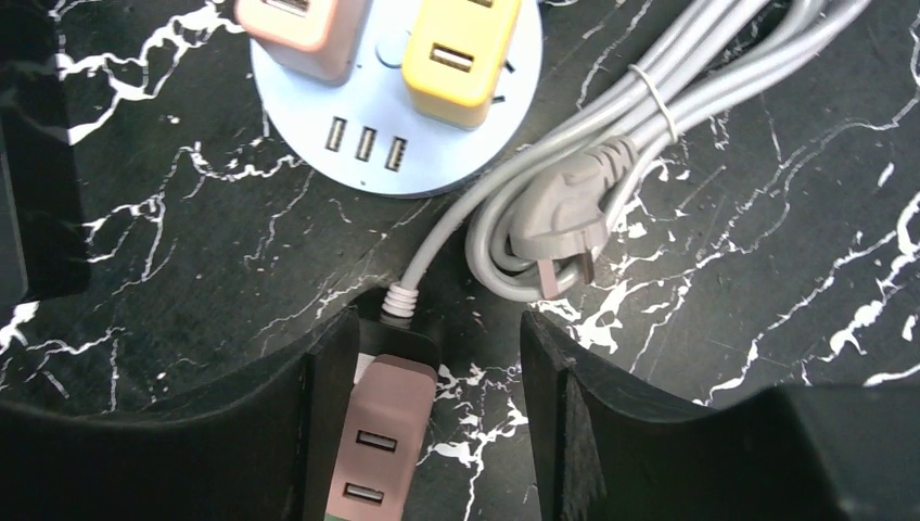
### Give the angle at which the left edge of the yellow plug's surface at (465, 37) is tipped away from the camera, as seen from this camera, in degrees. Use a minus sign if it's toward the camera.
0

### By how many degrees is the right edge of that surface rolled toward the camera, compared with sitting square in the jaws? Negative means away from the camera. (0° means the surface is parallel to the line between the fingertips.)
2

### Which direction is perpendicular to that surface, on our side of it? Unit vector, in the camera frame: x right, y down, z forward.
[-0.02, 0.18, -0.98]

